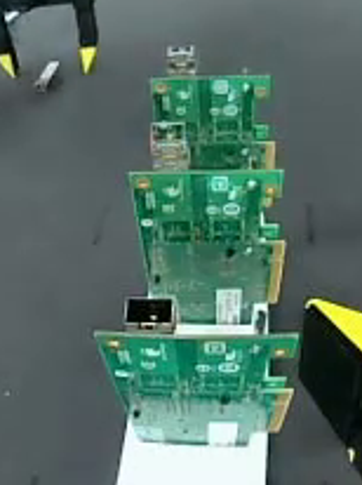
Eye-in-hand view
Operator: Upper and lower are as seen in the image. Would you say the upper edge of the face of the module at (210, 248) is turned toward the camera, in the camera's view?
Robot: Yes
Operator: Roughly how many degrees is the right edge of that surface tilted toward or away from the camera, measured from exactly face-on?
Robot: 7 degrees toward
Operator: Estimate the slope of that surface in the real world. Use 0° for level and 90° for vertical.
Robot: 89 degrees
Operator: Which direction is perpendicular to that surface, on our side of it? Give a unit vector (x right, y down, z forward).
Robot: x=-0.12, y=0.76, z=-0.64
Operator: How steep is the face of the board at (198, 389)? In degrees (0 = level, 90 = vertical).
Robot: 90 degrees
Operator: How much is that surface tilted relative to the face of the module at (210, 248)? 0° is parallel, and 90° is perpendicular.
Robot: 2 degrees
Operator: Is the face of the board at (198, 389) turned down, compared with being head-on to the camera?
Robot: Yes
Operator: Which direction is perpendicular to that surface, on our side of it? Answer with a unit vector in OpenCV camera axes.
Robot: x=-0.09, y=0.77, z=-0.63
